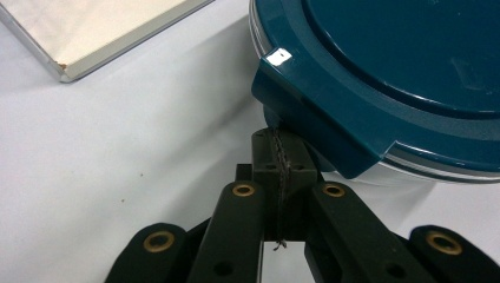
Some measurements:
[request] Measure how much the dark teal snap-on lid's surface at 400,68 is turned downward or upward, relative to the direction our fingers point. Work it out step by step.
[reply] Normal (right, down, forward): x=0.04, y=-0.40, z=-0.92
Fingers: x=0.00, y=-0.30, z=0.95
Result: 41° upward
